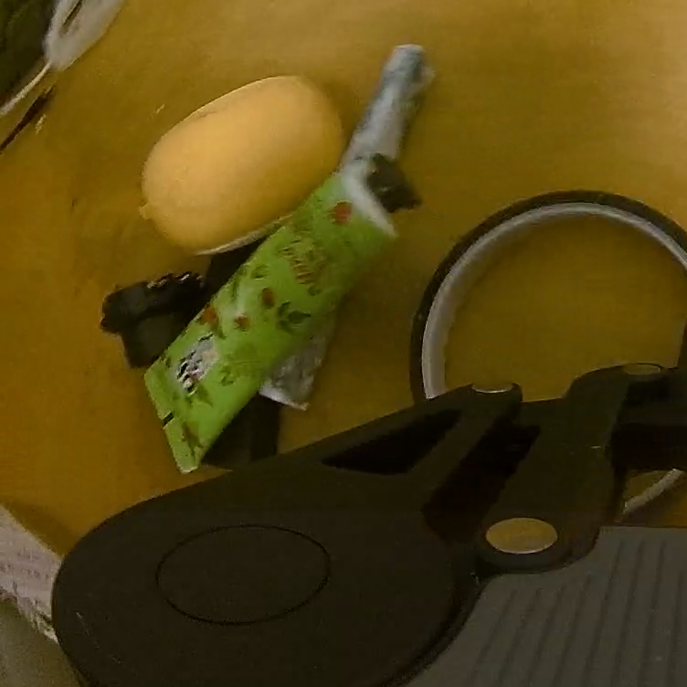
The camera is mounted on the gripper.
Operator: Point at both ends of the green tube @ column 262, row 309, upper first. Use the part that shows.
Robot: column 385, row 183 and column 151, row 442
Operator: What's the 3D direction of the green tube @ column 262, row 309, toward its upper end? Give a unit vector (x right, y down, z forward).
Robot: x=0.66, y=-0.63, z=-0.40
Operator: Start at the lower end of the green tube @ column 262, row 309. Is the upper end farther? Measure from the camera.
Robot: No
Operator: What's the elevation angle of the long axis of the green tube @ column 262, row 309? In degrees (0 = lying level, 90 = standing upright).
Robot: 7 degrees
